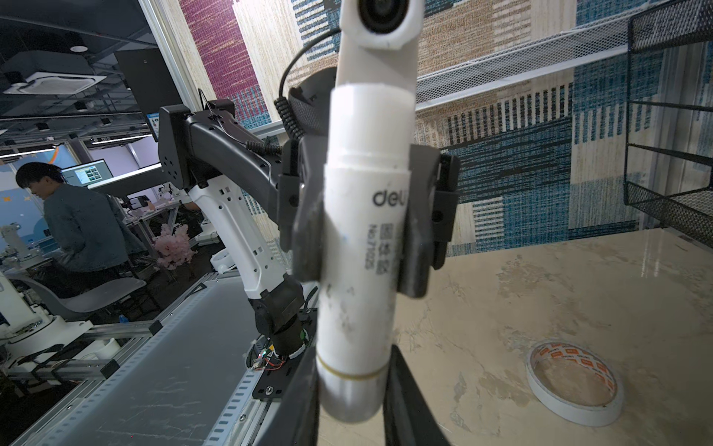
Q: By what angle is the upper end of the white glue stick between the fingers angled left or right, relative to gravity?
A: Right by 21°.
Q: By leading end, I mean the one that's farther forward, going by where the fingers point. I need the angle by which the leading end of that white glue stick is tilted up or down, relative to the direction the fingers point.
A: Up by 75°.
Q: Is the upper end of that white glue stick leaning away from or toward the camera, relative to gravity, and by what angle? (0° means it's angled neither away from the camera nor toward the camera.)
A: Away from the camera by 7°.
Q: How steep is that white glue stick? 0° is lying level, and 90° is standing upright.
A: 68°.
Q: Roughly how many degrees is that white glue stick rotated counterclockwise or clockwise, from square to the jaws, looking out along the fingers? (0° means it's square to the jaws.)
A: Clockwise by 4°.
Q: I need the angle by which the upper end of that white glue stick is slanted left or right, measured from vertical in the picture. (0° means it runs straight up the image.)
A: Right by 4°.
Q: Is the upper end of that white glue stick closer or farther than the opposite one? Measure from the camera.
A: Closer.
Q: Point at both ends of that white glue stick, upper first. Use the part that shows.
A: (374, 83) and (348, 421)
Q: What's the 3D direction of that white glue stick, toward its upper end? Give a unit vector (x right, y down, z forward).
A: (0.08, -0.98, -0.21)
